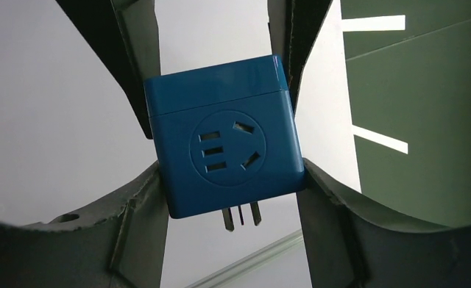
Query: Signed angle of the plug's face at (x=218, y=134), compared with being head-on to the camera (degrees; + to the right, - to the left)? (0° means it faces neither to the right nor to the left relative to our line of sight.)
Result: 0
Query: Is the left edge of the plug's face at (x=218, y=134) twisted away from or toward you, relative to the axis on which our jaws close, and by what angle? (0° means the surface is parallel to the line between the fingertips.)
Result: Toward me by 5°
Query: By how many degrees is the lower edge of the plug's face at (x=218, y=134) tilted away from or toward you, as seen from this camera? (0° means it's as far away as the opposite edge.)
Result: Away from me by 4°
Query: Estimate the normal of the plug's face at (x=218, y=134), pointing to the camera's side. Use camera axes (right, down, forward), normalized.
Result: x=0.07, y=0.11, z=-0.99
